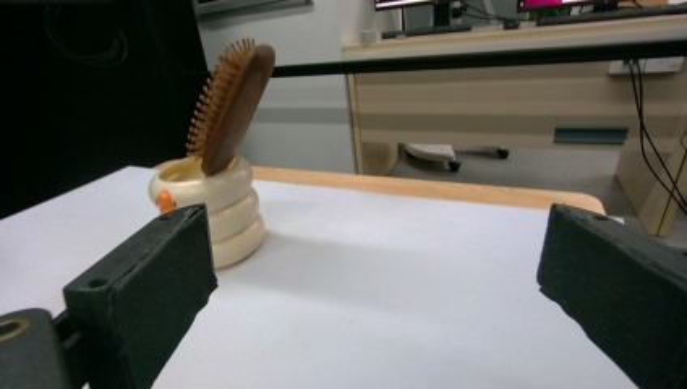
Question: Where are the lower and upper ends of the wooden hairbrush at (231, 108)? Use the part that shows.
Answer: (202, 174) and (261, 41)

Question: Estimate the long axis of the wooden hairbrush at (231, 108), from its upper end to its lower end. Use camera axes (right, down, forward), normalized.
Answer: (-0.50, 0.78, 0.37)

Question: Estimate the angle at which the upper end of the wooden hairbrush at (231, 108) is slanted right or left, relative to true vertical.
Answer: Right by 35°

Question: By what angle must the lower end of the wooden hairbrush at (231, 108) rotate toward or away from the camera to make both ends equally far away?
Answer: Turn it toward the camera by 19°

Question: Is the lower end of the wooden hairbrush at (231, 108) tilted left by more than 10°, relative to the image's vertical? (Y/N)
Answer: Y

